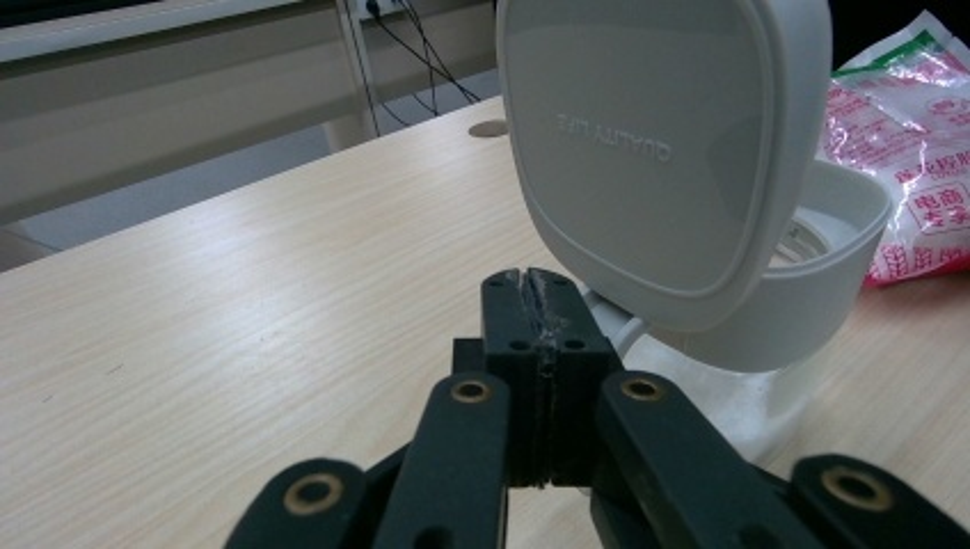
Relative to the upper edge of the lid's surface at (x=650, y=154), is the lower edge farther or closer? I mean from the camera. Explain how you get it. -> Normal (right, down, forward): x=-0.80, y=0.45, z=-0.39
Result: Farther.
